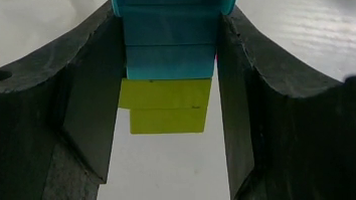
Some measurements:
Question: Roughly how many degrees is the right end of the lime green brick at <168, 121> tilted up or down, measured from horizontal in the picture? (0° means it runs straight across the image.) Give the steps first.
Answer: Ends: right <207, 120>; left <129, 122>
Result: 2° up

